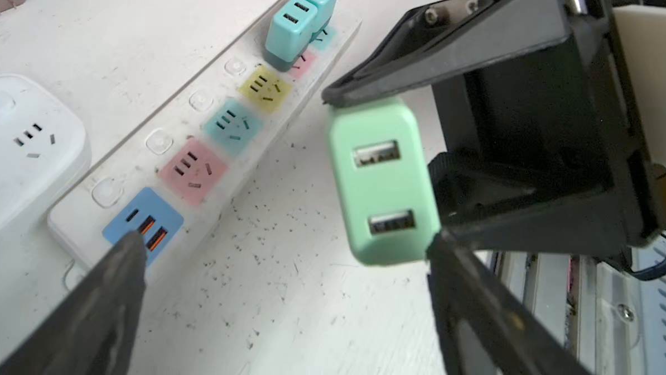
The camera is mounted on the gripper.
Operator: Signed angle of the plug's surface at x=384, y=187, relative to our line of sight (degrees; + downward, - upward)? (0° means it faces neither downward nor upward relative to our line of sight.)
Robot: 19
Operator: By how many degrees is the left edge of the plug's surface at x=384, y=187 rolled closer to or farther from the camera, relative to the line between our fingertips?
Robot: 12 degrees farther
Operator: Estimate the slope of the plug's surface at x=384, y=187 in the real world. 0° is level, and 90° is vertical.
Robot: 49 degrees
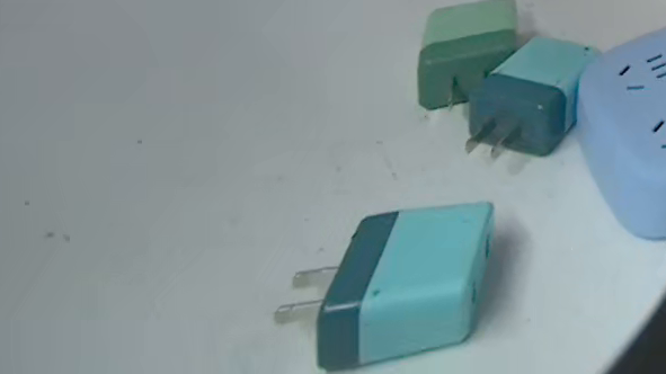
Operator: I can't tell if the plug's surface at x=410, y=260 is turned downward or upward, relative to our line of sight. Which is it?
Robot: up
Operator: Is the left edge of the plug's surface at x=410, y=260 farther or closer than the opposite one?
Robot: farther
